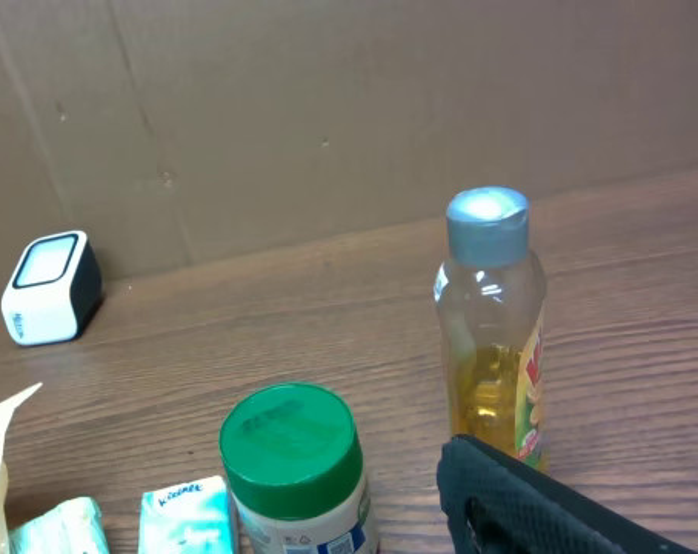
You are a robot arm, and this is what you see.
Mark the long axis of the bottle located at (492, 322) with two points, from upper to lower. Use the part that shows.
(487, 187) and (497, 464)
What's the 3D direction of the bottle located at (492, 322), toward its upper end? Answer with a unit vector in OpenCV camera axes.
x=-0.12, y=-0.93, z=-0.36
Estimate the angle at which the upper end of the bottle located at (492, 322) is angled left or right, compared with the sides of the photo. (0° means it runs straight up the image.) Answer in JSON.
{"direction": "left", "degrees": 2}
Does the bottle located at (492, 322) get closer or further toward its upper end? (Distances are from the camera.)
closer
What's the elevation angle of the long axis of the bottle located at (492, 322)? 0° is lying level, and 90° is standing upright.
82°
